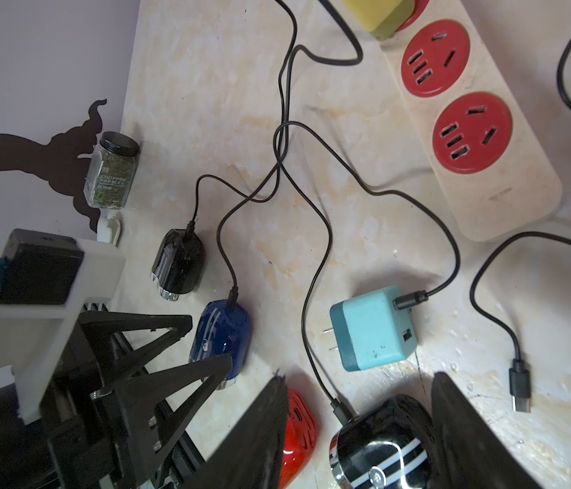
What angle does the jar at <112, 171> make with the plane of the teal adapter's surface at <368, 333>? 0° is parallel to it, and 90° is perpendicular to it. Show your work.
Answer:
Ends: upper <121, 134>; lower <102, 209>
Axis, lower to upper (right, down, forward): [0.40, -0.81, -0.43]
Other normal: [-0.70, -0.04, -0.72]
Result: 4°
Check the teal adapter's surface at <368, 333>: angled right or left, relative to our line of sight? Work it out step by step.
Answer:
Normal (right, down, forward): [-0.70, -0.04, -0.72]
Result: left
